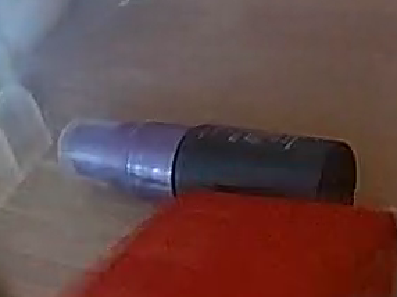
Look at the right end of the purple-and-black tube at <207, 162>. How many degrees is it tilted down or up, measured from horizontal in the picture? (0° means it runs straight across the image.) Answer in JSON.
{"direction": "down", "degrees": 4}

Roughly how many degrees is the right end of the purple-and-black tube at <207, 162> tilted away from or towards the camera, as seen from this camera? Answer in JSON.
{"direction": "towards", "degrees": 32}

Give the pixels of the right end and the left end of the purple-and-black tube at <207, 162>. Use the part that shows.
<358, 173> and <58, 151>

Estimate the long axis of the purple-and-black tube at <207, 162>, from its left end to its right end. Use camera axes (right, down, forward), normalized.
[0.85, 0.05, -0.53]

